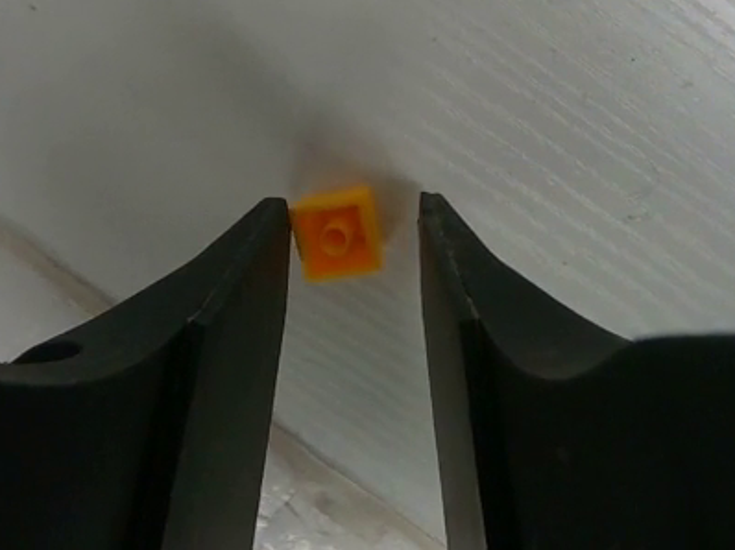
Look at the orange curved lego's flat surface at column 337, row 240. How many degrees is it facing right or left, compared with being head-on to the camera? left by 7 deg
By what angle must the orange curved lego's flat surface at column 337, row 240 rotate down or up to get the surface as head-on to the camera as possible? turn it up by 15 deg
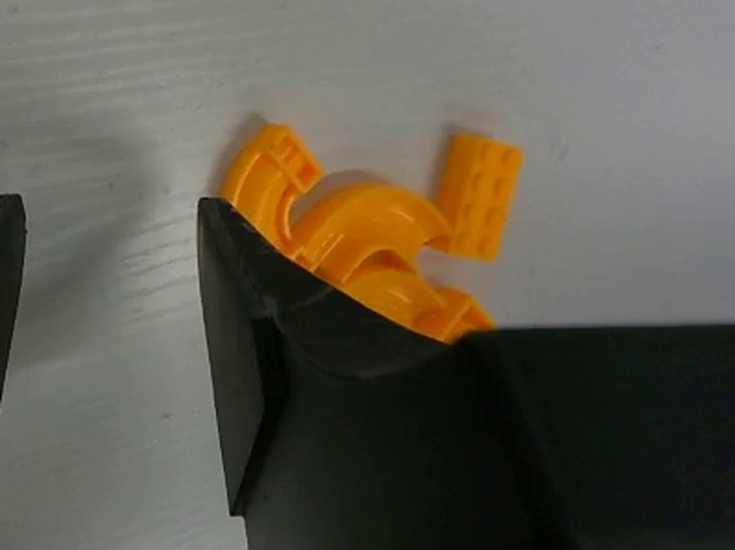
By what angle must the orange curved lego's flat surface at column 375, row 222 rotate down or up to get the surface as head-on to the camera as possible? turn it up by 15 deg
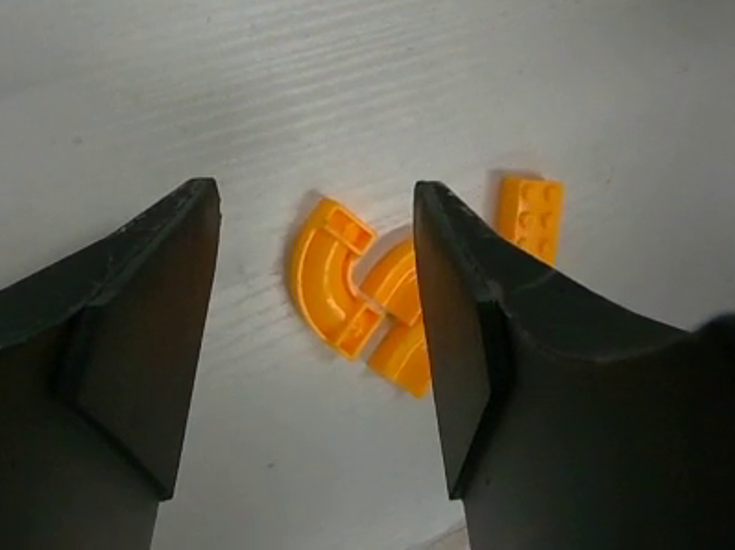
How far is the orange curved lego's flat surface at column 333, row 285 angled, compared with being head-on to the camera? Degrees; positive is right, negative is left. 24
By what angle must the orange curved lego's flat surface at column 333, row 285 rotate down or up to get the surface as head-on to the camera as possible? turn it up by 15 deg
